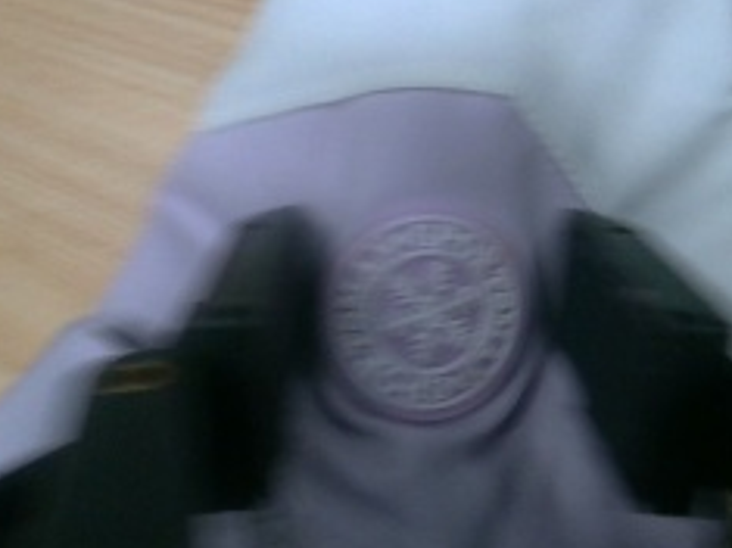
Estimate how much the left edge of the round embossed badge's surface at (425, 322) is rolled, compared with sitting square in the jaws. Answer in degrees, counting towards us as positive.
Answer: -8
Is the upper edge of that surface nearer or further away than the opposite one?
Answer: Further away
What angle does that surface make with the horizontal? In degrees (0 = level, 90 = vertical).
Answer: 6°
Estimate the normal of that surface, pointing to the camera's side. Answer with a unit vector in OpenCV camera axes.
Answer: [-0.12, -0.29, -0.95]
